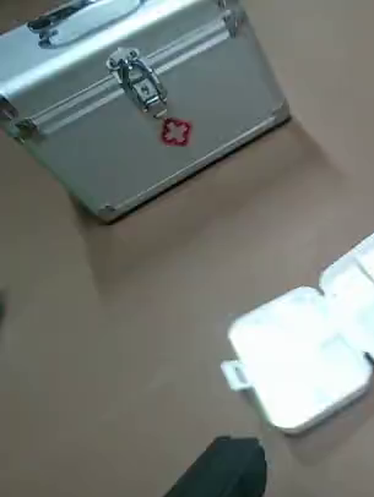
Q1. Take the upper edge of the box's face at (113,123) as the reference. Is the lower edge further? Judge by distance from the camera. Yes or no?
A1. yes

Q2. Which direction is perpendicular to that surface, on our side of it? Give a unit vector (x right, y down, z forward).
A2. [0.24, 0.54, -0.81]

